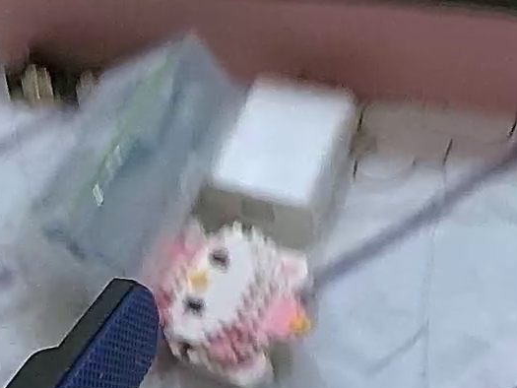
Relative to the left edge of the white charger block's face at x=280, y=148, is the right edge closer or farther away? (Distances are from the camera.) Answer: Closer
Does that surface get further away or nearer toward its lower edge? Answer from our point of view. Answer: Nearer
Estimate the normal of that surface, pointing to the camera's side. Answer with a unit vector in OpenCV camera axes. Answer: x=-0.16, y=-0.58, z=-0.80
